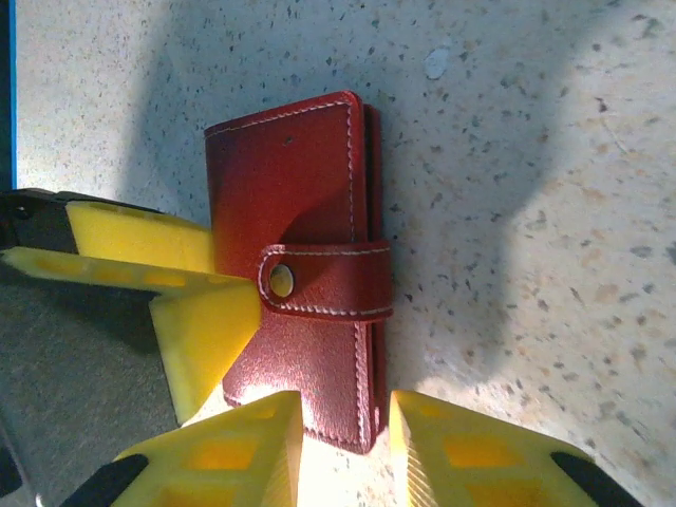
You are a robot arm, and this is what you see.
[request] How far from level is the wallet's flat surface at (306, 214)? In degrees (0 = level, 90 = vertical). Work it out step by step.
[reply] Normal (right, down, forward): x=-0.61, y=0.07, z=-0.79
Up: x=-0.66, y=0.08, z=-0.74
Result: 4°
